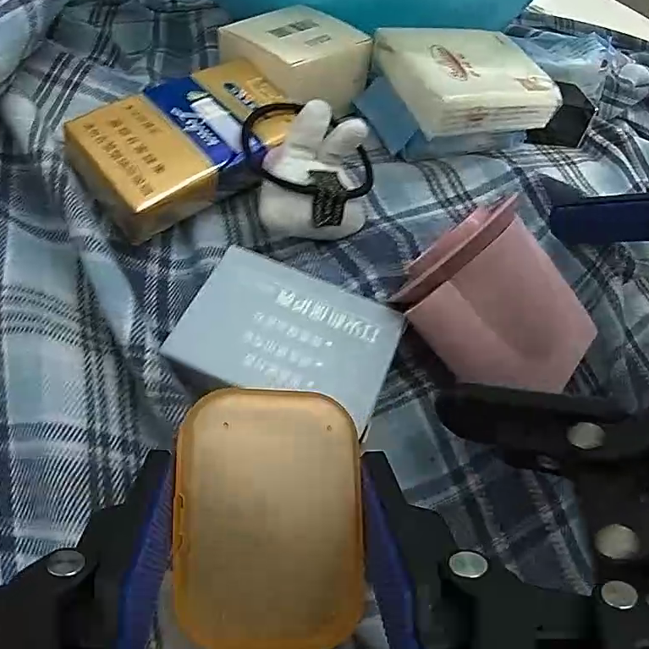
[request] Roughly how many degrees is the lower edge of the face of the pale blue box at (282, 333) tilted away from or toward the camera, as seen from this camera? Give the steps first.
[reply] Normal (right, down, forward): x=0.15, y=-0.54, z=-0.83
Result: 32 degrees toward the camera
